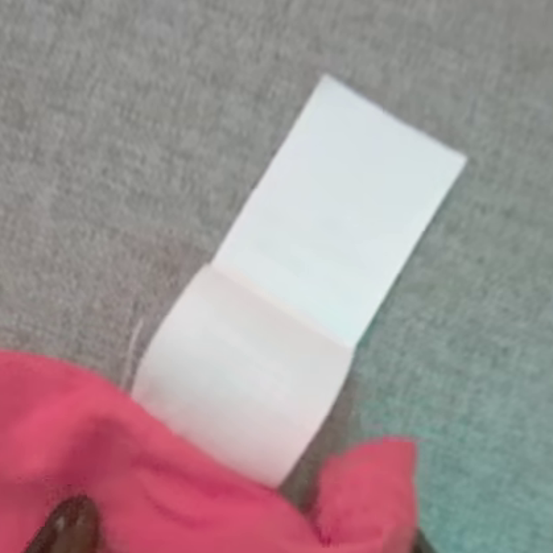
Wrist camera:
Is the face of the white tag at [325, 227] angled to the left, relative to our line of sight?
no

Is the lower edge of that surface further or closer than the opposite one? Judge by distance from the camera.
closer

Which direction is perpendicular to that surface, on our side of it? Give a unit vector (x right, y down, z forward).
[0.14, -0.29, -0.95]

